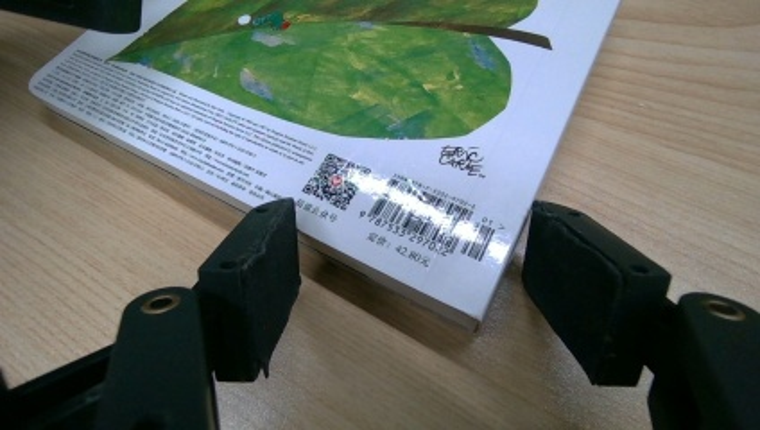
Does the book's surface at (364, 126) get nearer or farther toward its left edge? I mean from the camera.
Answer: farther
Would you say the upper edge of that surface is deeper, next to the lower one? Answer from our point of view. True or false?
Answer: true
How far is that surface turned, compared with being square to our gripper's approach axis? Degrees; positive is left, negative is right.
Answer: 10
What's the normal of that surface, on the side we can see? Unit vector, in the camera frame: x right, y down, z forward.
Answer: [-0.11, -0.44, -0.89]
